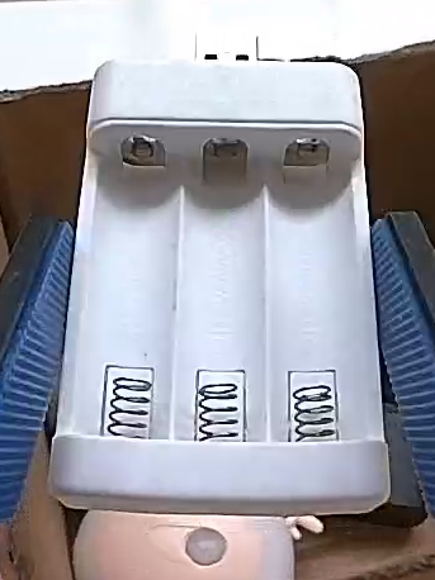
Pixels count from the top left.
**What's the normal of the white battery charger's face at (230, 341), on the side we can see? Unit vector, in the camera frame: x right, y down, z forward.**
[0.00, -0.40, -0.92]

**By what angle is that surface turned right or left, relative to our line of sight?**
right by 1°

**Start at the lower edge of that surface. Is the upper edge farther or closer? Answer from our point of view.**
farther

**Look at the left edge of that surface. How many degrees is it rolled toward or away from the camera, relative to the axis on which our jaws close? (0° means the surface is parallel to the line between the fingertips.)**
away by 1°

